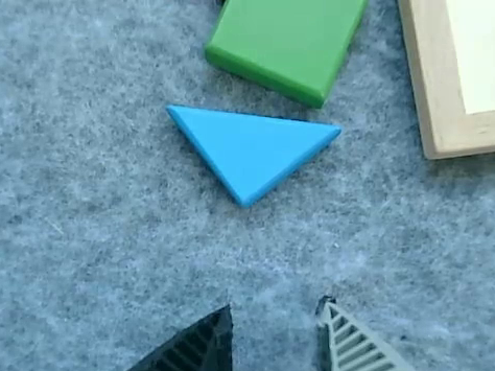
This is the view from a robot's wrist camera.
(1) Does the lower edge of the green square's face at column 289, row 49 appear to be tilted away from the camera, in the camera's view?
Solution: nope
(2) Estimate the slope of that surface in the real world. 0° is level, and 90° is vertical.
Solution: 1 degree
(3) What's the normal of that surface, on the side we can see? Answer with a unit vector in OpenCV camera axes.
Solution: [-0.02, -0.18, -0.98]
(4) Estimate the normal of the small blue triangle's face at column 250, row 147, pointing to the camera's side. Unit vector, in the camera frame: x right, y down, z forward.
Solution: [0.00, -0.20, -0.98]
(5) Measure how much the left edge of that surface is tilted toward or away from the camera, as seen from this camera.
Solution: 0 degrees
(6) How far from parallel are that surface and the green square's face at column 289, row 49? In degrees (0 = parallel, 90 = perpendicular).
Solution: 2 degrees
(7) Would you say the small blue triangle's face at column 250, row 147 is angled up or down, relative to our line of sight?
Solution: up
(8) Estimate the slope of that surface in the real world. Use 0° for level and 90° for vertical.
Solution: 1 degree
